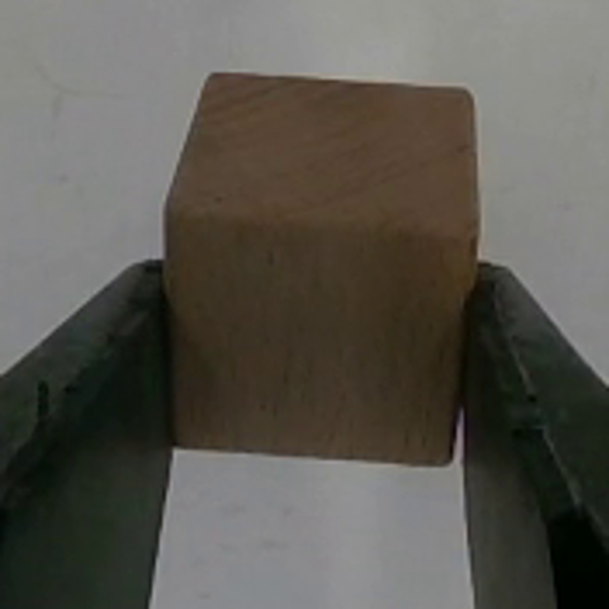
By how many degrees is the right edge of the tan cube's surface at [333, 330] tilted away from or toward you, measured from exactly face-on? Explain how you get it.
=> Normal (right, down, forward): (-0.03, 0.55, -0.84)
Result: 1° toward
